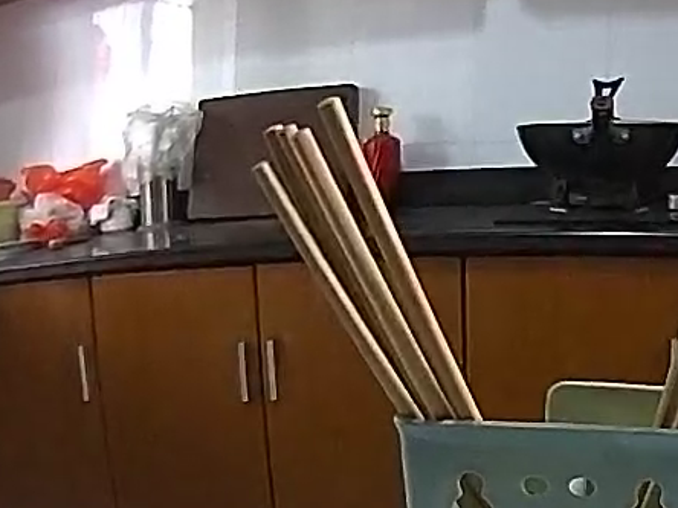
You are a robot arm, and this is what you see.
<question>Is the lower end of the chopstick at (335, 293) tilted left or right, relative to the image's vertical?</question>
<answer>Right</answer>
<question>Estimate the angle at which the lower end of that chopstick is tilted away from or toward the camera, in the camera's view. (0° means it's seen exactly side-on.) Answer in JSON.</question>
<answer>{"direction": "away", "degrees": 14}</answer>
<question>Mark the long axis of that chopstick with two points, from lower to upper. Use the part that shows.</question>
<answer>(415, 422) and (258, 162)</answer>
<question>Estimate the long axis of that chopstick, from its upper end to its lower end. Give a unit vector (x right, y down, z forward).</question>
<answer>x=0.51, y=0.83, z=0.21</answer>
